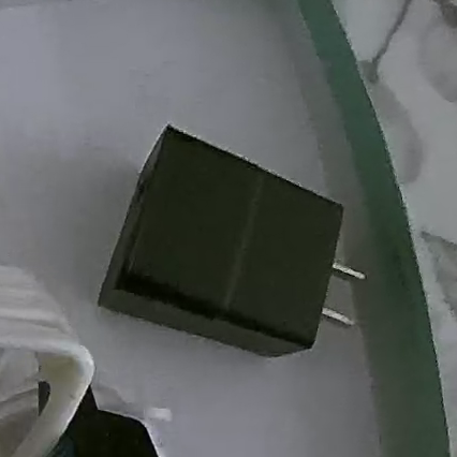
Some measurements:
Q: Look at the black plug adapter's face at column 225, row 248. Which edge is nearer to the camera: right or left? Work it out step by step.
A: Normal (right, down, forward): x=0.35, y=-0.22, z=-0.91
Result: Left
